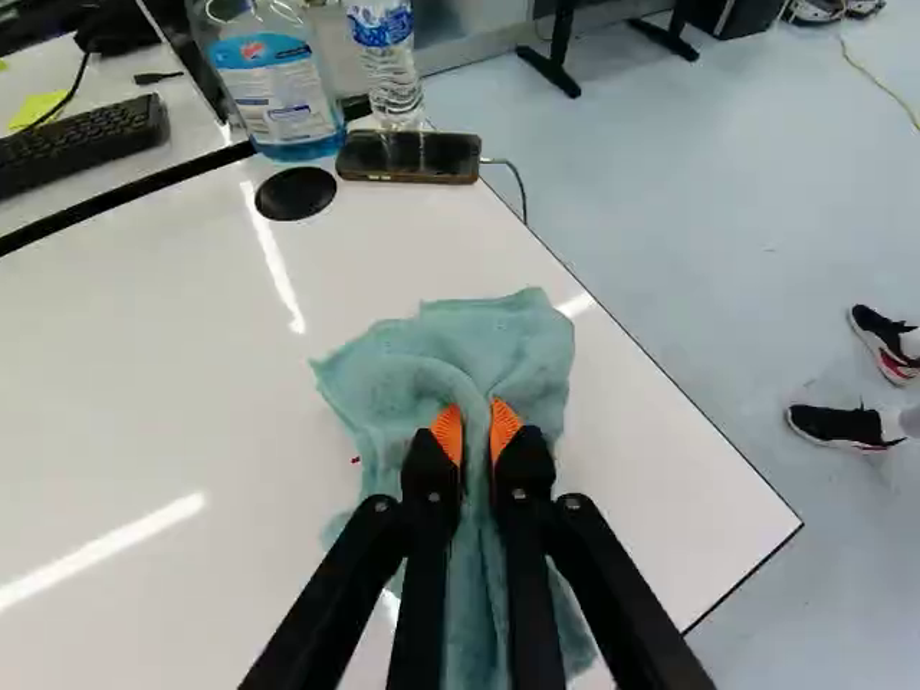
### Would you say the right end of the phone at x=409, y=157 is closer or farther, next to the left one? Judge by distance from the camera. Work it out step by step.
Ends: right x=480, y=163; left x=334, y=151
Axis, left to right (right, down, forward): (0.99, 0.12, -0.11)
Result: Closer

